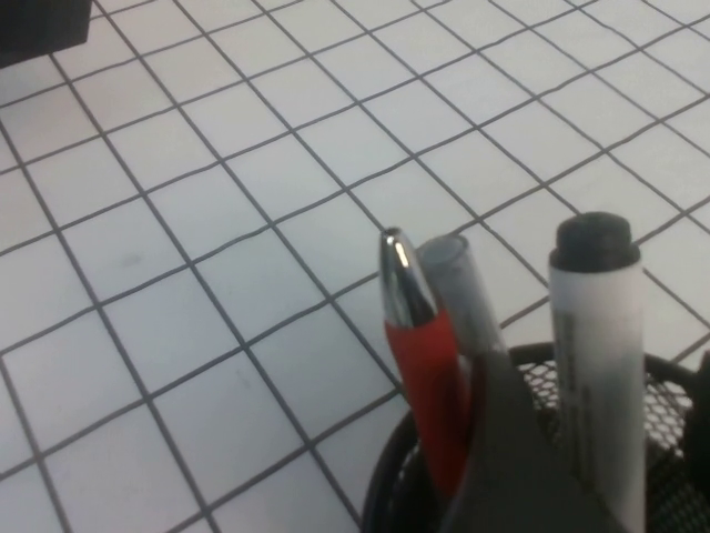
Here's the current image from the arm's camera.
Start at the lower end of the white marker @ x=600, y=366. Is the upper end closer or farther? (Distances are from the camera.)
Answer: Closer.
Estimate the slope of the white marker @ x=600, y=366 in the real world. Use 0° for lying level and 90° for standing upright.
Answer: 54°.
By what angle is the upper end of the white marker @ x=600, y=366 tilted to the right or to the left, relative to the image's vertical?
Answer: 4° to the left.
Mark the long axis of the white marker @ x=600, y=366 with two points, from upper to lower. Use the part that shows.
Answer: x=589, y=212 and x=612, y=531
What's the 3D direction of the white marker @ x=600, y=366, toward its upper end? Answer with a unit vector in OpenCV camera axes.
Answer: [-0.17, -0.94, -0.30]
